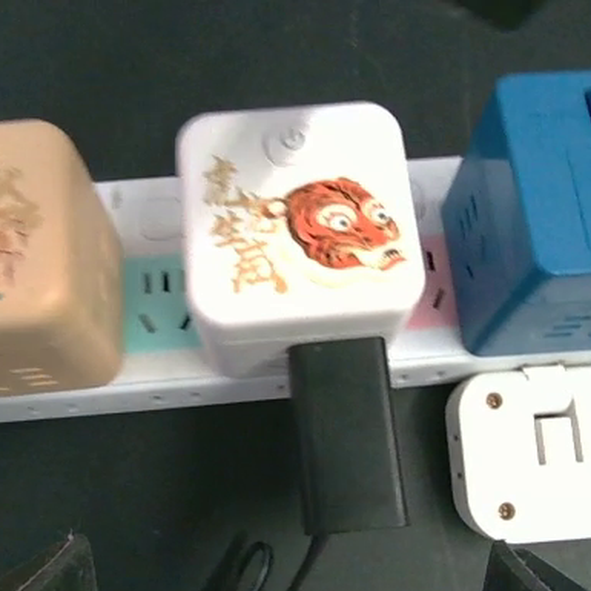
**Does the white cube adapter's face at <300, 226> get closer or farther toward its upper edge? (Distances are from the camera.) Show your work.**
Normal (right, down, forward): x=0.02, y=-0.38, z=-0.92
Result: farther

